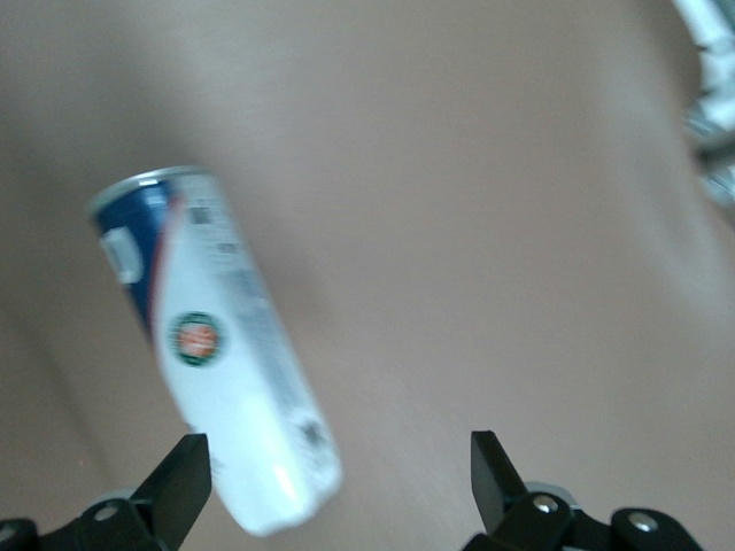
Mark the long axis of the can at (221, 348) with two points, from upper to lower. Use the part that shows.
(140, 174) and (303, 521)
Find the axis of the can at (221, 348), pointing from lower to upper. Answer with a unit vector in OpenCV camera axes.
(-0.42, -0.91, -0.02)
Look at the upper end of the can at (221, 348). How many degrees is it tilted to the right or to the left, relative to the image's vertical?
25° to the left
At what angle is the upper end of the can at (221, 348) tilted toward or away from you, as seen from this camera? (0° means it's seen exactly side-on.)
2° toward me
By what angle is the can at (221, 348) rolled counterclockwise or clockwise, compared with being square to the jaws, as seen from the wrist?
24° counterclockwise
